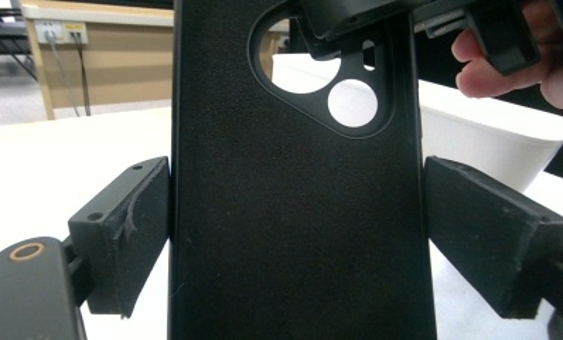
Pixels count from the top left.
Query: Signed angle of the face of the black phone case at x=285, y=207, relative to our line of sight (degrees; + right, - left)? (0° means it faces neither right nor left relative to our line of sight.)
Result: 4
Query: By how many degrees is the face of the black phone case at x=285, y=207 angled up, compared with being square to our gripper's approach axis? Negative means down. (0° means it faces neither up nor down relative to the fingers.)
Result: 24
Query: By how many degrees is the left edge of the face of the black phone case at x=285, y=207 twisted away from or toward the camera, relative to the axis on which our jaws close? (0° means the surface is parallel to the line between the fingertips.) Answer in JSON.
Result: {"direction": "none", "degrees": 0}
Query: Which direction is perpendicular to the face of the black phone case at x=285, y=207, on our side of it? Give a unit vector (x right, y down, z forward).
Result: (0.06, -0.12, -0.99)
